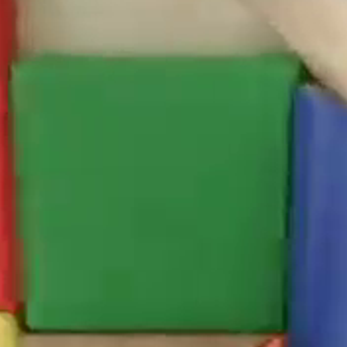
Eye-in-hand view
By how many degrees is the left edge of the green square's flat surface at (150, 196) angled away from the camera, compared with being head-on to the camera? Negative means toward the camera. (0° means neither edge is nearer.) 4
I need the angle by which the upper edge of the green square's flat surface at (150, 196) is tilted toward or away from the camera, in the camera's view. 15° toward
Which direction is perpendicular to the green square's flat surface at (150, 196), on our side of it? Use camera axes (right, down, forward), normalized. (-0.04, 0.24, -0.97)
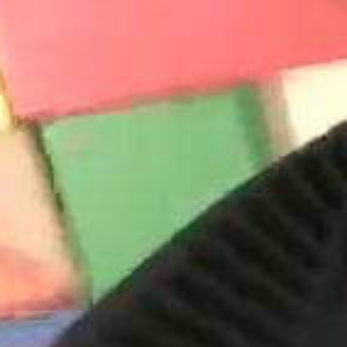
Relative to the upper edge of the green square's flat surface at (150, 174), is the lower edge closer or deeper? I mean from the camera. deeper
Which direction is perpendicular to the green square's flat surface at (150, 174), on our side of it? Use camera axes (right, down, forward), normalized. (-0.20, 0.46, -0.87)
